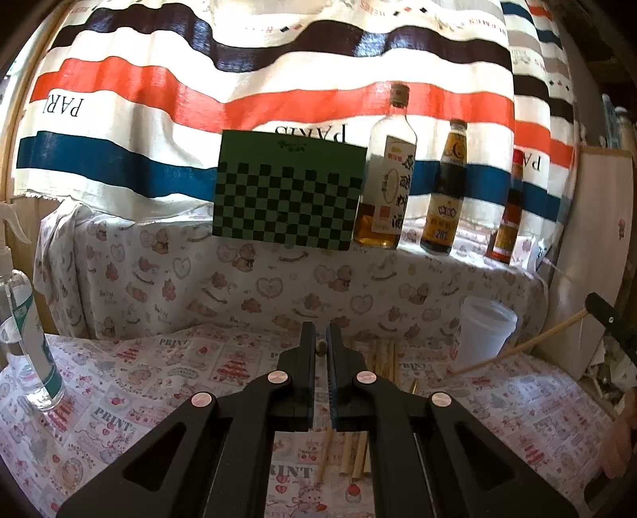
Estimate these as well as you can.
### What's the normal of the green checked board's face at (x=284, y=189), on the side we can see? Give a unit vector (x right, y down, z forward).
(0.09, 0.34, -0.94)

